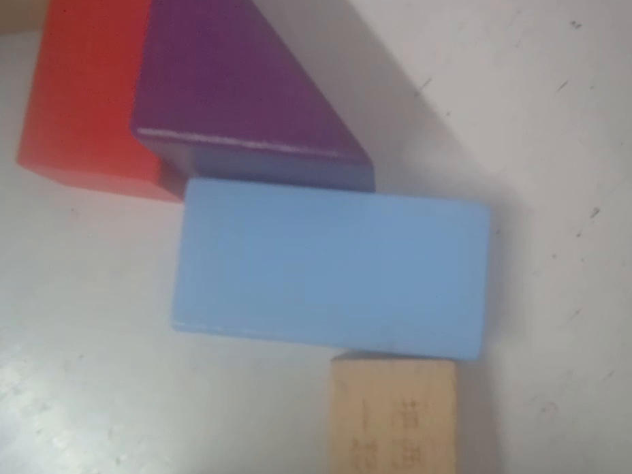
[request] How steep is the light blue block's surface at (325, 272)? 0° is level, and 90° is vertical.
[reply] 1 deg
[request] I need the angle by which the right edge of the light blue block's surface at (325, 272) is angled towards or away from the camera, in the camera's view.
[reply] 0 deg
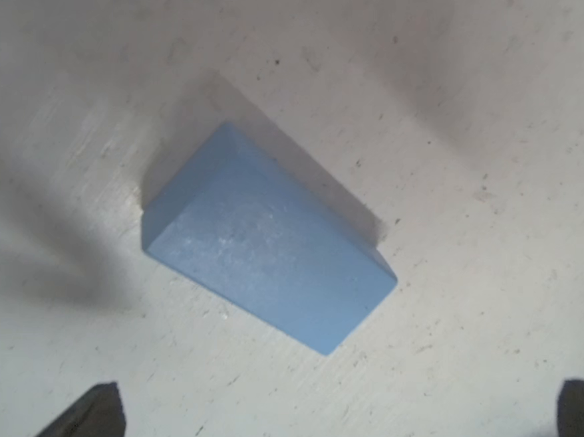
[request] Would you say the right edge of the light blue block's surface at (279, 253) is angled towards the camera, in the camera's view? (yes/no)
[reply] no
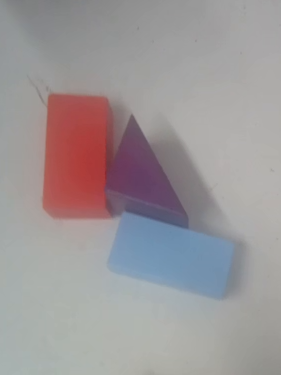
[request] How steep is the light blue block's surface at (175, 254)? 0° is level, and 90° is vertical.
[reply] 9 deg
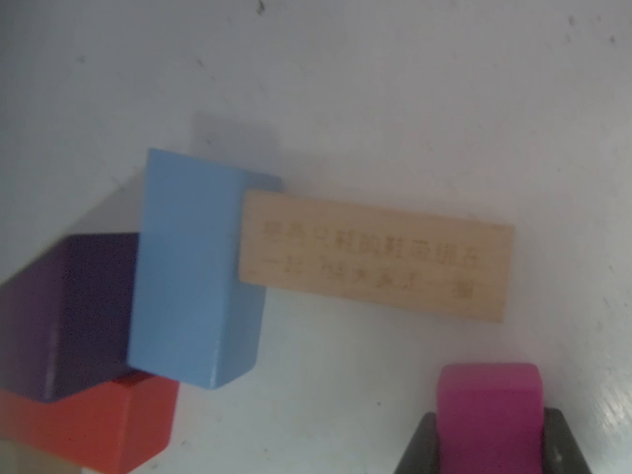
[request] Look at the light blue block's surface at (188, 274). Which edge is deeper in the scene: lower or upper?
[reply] lower
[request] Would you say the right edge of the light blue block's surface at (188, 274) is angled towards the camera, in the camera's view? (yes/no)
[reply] yes
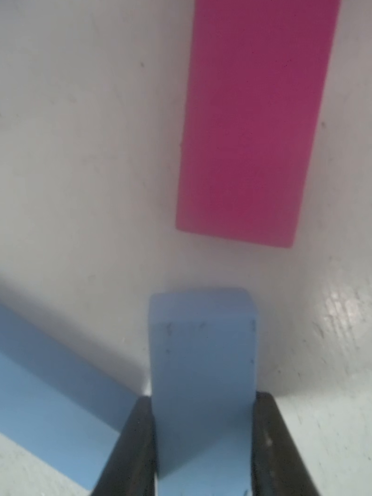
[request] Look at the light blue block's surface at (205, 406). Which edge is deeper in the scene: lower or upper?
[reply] lower
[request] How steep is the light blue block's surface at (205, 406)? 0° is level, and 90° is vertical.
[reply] 10 deg
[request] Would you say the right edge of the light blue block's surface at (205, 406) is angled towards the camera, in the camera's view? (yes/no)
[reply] no
